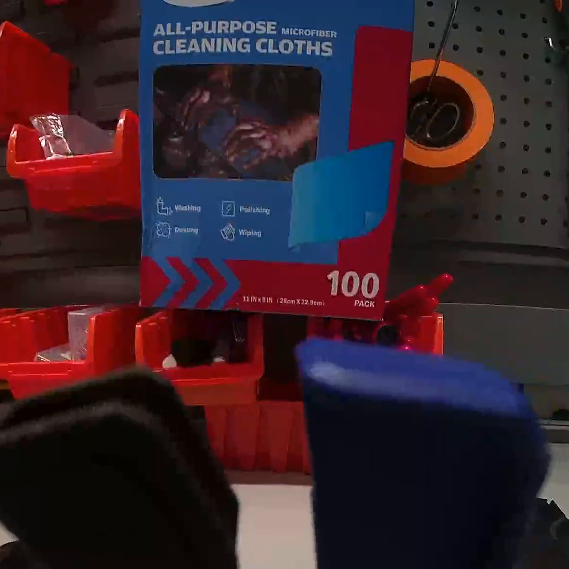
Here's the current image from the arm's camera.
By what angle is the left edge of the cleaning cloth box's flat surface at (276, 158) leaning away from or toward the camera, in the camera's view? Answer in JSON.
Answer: {"direction": "away", "degrees": 2}
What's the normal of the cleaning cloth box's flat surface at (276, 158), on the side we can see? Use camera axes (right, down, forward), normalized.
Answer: (-0.01, 0.06, -1.00)
